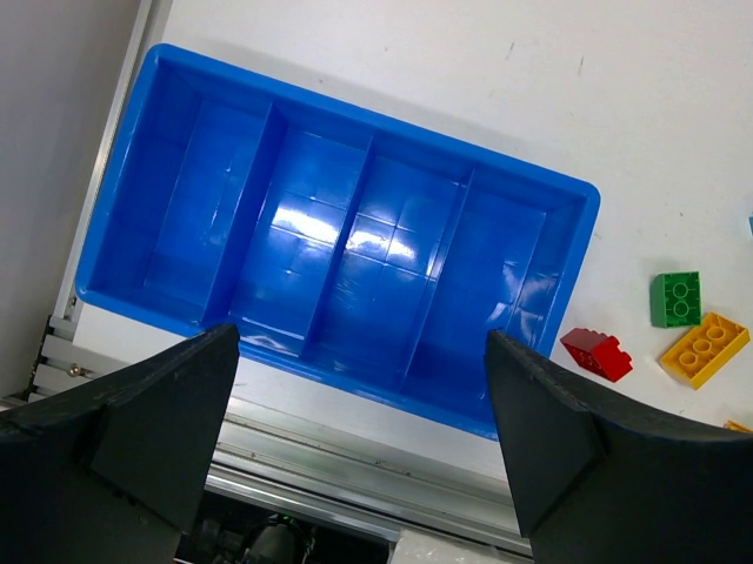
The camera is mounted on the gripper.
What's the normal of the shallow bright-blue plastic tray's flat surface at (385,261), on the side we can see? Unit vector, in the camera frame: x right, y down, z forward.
x=-0.01, y=0.02, z=-1.00
